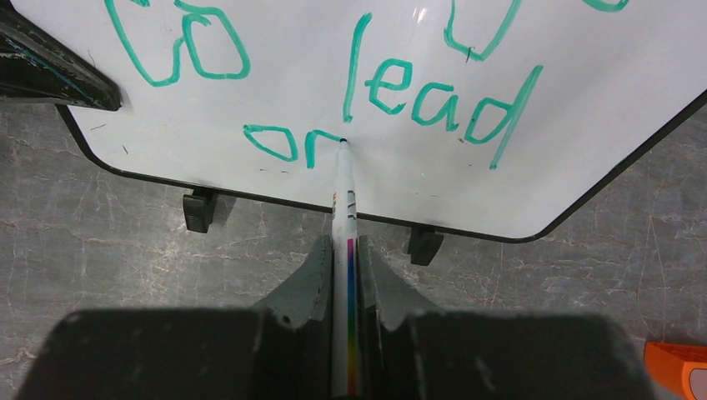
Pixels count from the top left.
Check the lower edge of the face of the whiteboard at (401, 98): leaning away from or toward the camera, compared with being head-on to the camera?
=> away
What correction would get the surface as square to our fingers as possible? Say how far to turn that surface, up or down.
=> 0°
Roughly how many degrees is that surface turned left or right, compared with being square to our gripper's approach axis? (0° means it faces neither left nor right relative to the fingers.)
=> left by 5°
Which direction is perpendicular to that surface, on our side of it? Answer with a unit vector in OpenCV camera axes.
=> x=-0.09, y=0.77, z=-0.63
